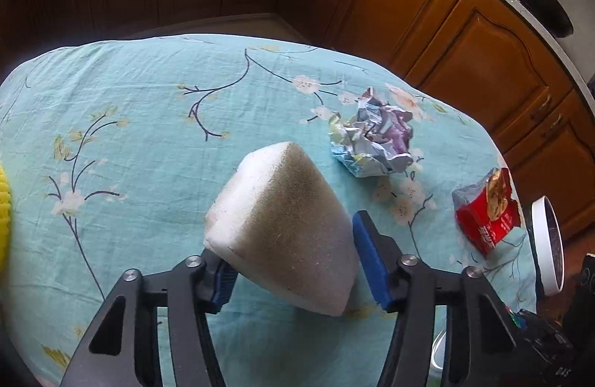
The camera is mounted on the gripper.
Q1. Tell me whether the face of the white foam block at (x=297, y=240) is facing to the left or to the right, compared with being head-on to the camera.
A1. to the right

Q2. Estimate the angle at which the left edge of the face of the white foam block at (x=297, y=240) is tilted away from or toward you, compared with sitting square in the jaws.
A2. 46 degrees toward me

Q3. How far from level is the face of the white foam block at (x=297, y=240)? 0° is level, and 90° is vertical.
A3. 34 degrees

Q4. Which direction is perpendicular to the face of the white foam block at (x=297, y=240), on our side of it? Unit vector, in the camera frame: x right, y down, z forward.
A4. x=0.71, y=-0.06, z=-0.70

